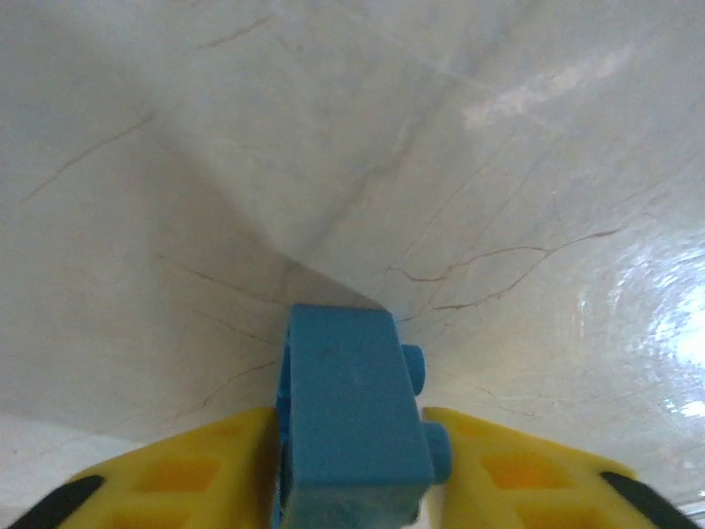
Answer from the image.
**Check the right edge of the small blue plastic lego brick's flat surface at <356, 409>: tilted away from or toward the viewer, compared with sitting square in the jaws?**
away from the viewer

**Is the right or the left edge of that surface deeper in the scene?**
the right edge

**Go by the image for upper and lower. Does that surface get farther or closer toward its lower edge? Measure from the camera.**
closer

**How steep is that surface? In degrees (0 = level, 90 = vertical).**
85 degrees

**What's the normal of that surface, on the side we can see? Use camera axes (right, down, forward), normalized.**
[0.17, -0.71, -0.69]

